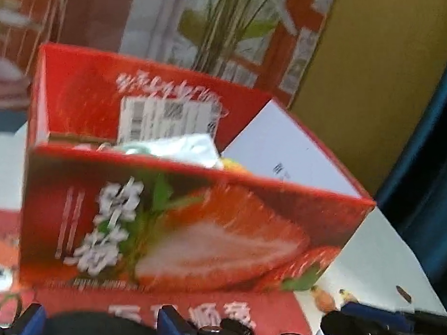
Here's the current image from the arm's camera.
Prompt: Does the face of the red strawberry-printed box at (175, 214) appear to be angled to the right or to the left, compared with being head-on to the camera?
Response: right

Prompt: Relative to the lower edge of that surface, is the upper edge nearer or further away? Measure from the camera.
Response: nearer

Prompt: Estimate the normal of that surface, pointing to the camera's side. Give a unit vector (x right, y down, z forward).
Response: [0.35, 0.56, -0.75]

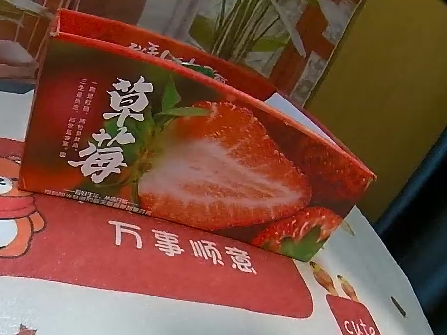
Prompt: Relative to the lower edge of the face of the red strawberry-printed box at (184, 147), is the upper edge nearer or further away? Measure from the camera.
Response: nearer

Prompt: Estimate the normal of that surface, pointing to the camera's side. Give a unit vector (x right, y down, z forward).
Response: [0.30, 0.50, -0.81]

